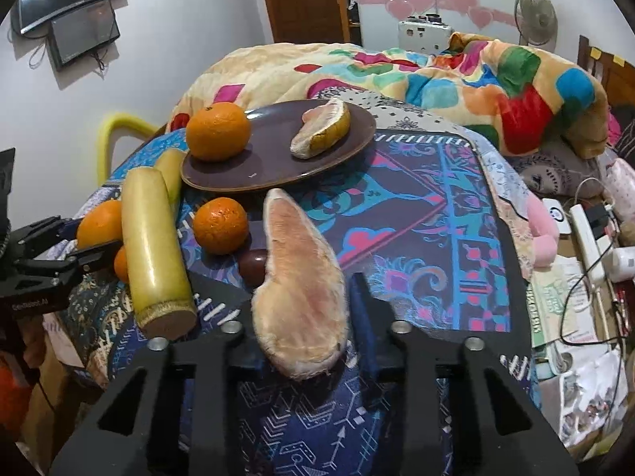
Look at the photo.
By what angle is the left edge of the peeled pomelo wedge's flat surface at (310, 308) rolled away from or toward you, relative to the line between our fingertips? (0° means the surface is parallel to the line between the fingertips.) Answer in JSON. {"direction": "toward", "degrees": 24}
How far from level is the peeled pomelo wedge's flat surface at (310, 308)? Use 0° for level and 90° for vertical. 33 deg.
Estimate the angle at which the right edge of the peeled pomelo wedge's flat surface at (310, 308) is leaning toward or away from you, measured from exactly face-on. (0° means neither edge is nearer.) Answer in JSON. {"direction": "away", "degrees": 27}
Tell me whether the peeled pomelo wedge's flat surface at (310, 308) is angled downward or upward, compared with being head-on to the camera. Up.
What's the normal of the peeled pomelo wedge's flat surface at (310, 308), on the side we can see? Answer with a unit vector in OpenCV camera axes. [0.42, -0.67, -0.62]
